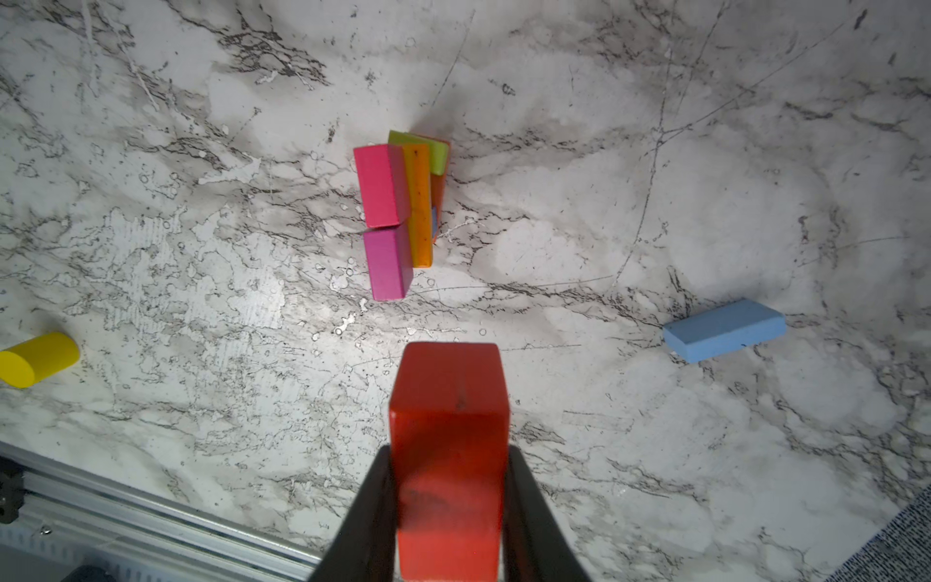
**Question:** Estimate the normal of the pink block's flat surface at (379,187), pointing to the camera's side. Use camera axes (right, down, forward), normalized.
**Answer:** (-0.02, 0.34, -0.94)

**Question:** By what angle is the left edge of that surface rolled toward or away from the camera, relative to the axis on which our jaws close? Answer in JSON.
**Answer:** {"direction": "away", "degrees": 4}

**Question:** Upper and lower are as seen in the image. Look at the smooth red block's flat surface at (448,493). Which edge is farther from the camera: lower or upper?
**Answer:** lower

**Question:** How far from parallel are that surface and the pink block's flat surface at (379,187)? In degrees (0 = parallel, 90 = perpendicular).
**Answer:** 3°

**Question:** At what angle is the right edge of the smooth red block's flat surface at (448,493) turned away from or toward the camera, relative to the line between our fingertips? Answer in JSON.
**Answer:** {"direction": "toward", "degrees": 2}

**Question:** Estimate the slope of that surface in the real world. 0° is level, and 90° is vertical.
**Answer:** 2°

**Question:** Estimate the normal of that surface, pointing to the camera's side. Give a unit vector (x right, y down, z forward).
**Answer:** (0.02, 0.32, -0.95)

